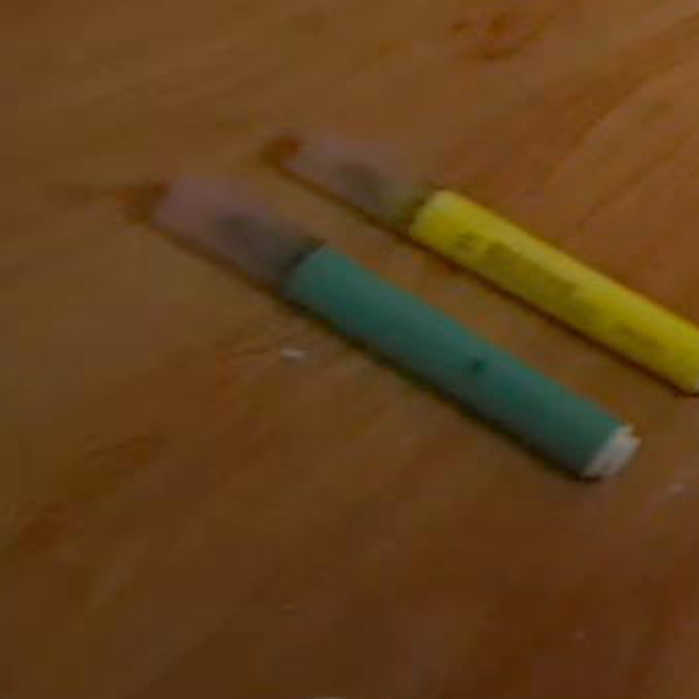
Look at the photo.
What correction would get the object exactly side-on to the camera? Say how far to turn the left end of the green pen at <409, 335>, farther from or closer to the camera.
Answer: turn it closer to the camera by 16°
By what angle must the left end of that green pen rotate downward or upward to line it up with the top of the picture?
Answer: turn it downward by 31°
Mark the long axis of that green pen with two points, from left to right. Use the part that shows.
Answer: <166, 187> and <623, 464>
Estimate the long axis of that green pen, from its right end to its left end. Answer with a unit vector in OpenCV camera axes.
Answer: (-0.76, -0.59, 0.29)
